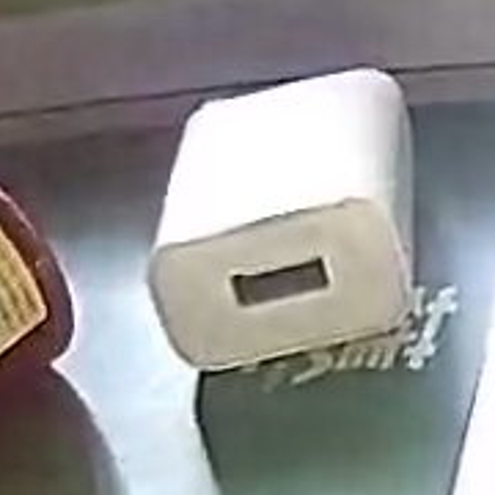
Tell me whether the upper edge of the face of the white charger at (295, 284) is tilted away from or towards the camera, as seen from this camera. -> Towards the camera.
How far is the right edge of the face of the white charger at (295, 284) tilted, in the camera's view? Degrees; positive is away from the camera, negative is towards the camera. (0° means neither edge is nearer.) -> -4
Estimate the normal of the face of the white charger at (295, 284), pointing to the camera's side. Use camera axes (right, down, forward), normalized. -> (-0.09, 0.45, -0.89)
